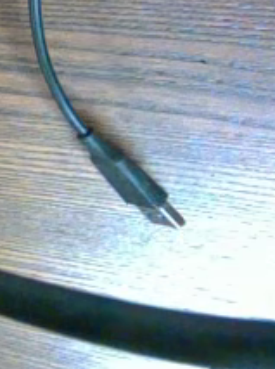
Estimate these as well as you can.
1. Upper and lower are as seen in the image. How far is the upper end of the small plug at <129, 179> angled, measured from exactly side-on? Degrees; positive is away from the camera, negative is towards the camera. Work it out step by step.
Ends: upper <85, 135>; lower <177, 228>
Axis, lower to upper (right, down, forward): x=-0.57, y=-0.70, z=-0.43
Result: -25
